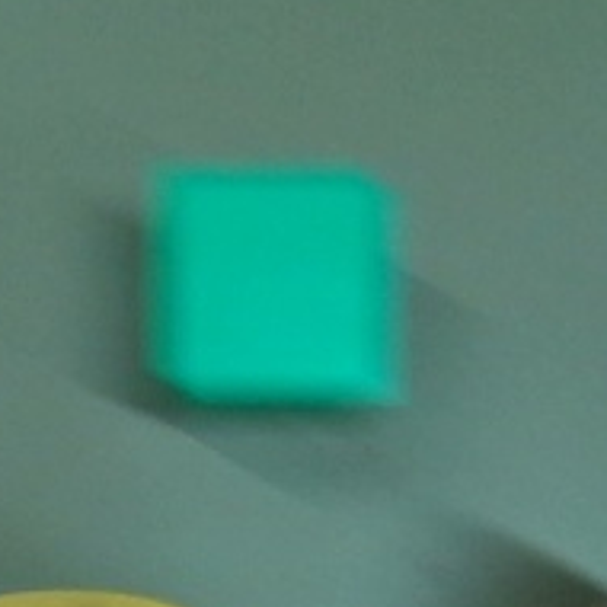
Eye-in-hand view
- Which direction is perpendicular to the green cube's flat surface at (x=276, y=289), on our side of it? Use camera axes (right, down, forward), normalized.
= [0.09, -0.23, -0.97]
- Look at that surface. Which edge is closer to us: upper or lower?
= the lower edge
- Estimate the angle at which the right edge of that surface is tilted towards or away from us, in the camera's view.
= away from us by 4 degrees
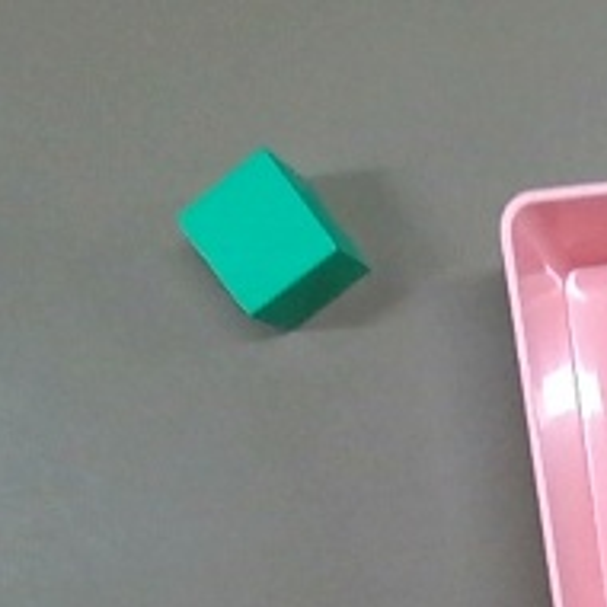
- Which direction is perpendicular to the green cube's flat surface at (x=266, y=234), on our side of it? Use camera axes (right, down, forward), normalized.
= [-0.32, -0.09, -0.94]
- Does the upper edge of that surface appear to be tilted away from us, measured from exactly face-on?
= yes
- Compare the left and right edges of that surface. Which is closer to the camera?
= the right edge
